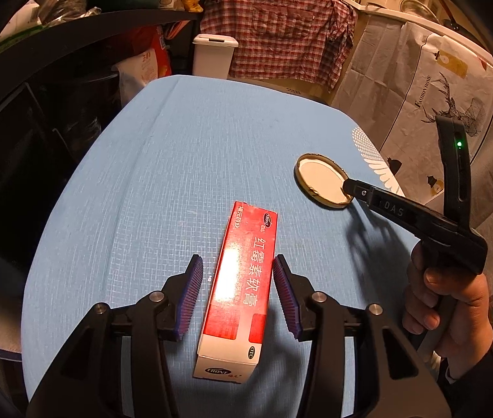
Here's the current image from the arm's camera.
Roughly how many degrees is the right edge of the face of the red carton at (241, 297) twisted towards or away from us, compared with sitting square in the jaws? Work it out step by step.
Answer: Normal (right, down, forward): x=0.20, y=-0.63, z=-0.75
Line between the fingertips: x=1.00, y=0.01, z=0.05
Result: 9° away from us
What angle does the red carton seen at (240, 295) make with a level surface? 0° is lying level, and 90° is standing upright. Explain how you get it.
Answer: Ends: upper (255, 204); lower (223, 383)
Axis, lower to upper (right, down, forward): x=0.14, y=-0.74, z=0.66
Up: x=0.24, y=-0.55, z=-0.80
Result: 5°
